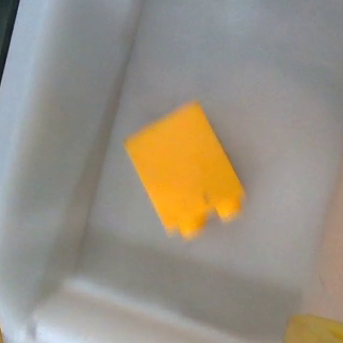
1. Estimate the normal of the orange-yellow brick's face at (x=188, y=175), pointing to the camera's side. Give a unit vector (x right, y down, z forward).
[-0.10, 0.00, -0.99]
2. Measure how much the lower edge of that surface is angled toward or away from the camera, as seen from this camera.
0 degrees
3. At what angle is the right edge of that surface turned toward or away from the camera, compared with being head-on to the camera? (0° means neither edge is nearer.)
4 degrees toward
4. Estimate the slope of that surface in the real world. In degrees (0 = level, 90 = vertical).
3 degrees
